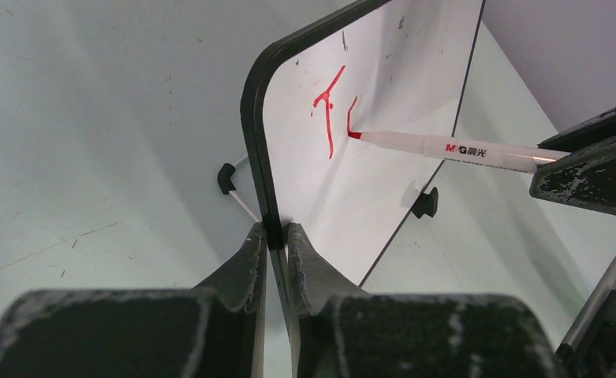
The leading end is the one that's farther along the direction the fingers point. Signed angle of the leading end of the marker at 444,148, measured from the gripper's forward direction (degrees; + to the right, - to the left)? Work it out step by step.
Ends: left 347,134; right 565,165
Axis, right to left (right, down, forward): (-0.87, -0.21, 0.44)
Fingers: (-0.05, -0.76, 0.65)
Result: -60
